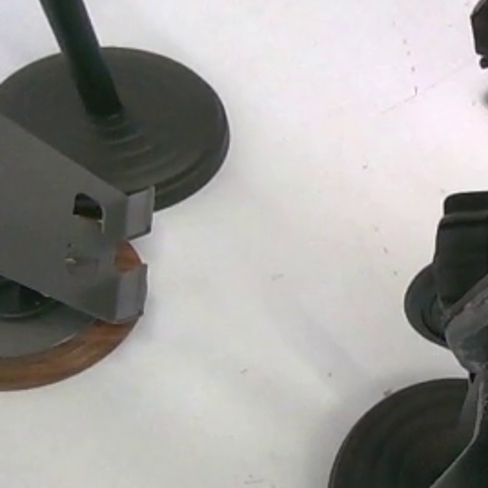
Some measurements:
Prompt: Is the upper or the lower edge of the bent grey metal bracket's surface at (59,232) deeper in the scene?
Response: the upper edge

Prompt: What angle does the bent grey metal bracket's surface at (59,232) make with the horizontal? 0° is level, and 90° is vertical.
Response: 59 degrees

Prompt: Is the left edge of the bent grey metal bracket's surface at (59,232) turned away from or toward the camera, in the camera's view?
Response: toward the camera

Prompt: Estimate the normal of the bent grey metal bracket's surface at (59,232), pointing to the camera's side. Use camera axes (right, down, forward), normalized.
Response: x=0.80, y=-0.33, z=-0.51

